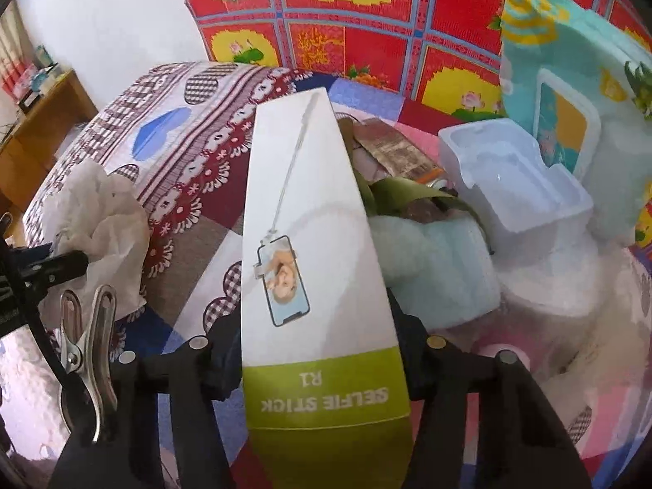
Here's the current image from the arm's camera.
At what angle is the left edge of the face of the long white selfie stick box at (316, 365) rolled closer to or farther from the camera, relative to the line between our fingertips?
13° farther from the camera

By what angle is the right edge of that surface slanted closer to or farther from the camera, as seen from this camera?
13° closer to the camera

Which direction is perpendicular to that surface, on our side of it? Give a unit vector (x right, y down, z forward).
x=-0.20, y=-0.56, z=-0.81

